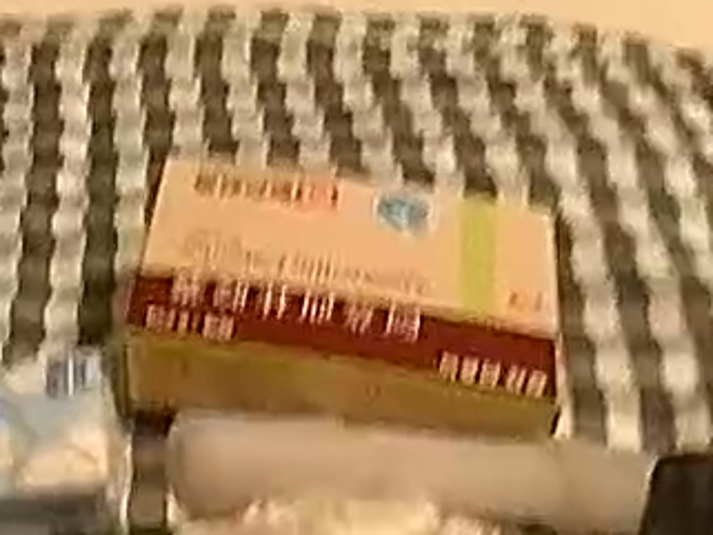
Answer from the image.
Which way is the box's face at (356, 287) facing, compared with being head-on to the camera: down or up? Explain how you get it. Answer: Normal (right, down, forward): x=0.09, y=-0.73, z=-0.67
Result: up
